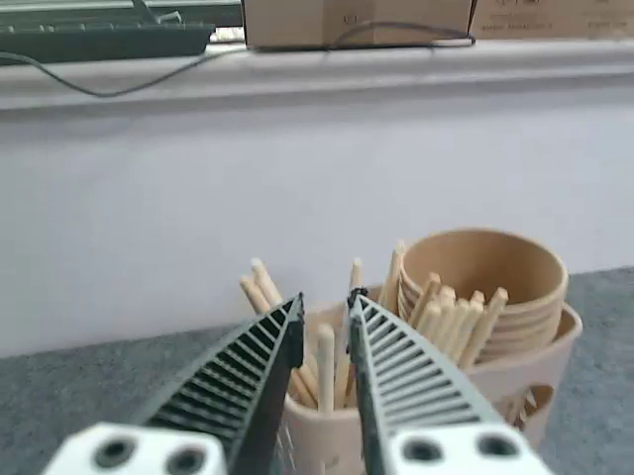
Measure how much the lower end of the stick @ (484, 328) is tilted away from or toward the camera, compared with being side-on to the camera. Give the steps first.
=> Ends: lower (463, 367); upper (504, 289)
Axis, upper to lower (right, down, forward): [-0.28, 0.88, 0.39]
Result: 25° away from the camera
